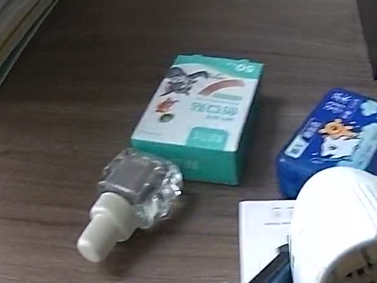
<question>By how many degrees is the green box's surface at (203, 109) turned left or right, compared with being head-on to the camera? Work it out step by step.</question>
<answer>Normal (right, down, forward): x=-0.09, y=-0.74, z=-0.66
Result: 6° left</answer>
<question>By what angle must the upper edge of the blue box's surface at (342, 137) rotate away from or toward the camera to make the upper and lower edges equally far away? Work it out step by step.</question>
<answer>Normal (right, down, forward): x=-0.10, y=-0.74, z=-0.66
Result: turn it 49° toward the camera</answer>
